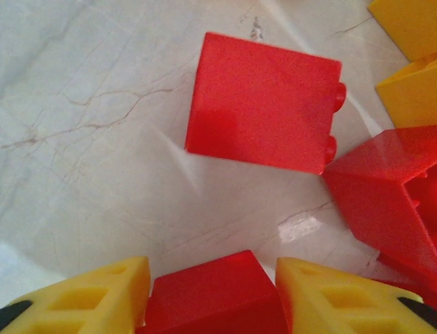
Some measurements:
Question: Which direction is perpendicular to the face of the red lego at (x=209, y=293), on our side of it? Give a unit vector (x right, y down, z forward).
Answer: (-0.21, -0.96, -0.19)

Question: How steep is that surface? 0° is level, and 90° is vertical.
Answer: 84°

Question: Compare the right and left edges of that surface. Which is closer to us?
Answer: Right

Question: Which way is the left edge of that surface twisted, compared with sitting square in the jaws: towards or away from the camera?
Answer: Away

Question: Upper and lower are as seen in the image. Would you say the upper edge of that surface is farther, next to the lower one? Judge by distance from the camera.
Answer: Yes

